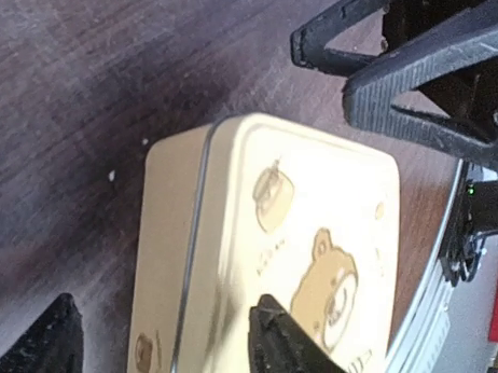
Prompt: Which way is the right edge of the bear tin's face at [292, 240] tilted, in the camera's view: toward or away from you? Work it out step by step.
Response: Normal (right, down, forward): (0.67, 0.01, -0.74)
Result: away

